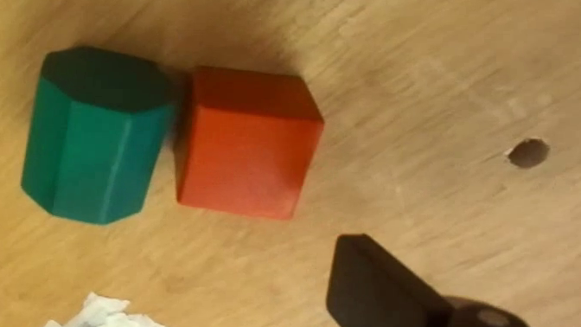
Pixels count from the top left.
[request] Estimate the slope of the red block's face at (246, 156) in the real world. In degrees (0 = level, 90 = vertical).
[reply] 2 deg
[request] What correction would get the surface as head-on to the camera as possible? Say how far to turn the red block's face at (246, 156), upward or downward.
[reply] turn it 28 deg upward
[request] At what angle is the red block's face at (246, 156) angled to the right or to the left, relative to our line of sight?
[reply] 8 deg to the right
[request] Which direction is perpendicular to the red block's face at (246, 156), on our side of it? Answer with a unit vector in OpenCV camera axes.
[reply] (0.17, 0.48, -0.86)
